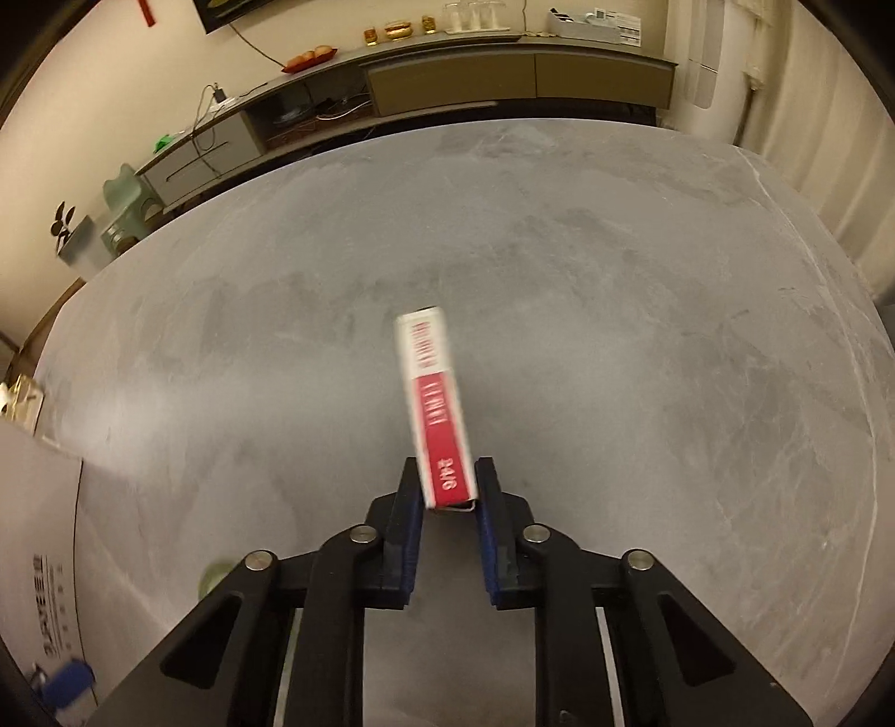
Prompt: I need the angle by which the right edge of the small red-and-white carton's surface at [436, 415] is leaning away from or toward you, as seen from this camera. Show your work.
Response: Normal (right, down, forward): [-0.12, -0.44, -0.89]
Result: 9° toward

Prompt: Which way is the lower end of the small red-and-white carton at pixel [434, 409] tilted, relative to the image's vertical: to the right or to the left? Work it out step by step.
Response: Ends: lower [453, 507]; upper [416, 310]
Result: Right

